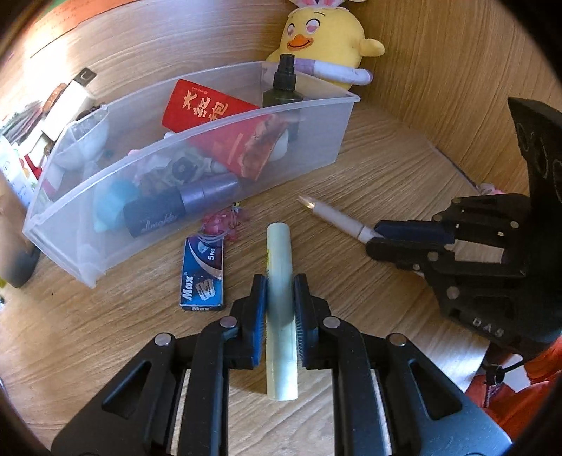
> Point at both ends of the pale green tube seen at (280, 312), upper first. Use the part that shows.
(277, 222) and (283, 400)
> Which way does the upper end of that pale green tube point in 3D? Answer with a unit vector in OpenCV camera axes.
[-0.03, -0.85, 0.53]
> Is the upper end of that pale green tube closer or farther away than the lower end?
farther away
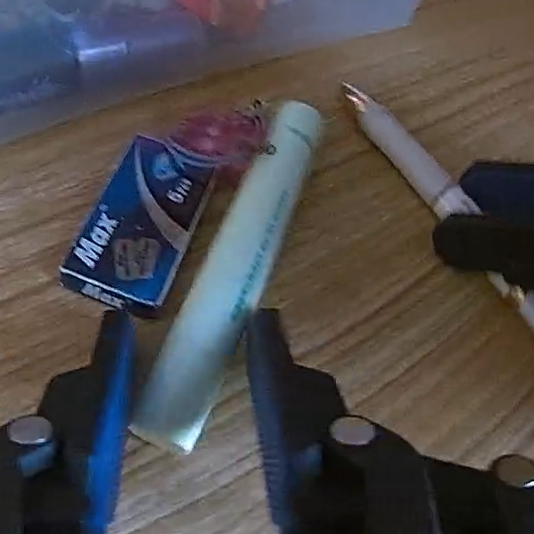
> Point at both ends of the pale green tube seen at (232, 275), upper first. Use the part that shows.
(308, 105) and (152, 443)
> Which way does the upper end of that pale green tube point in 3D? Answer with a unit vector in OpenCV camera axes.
[0.34, -0.80, 0.50]
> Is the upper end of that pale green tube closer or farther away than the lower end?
farther away
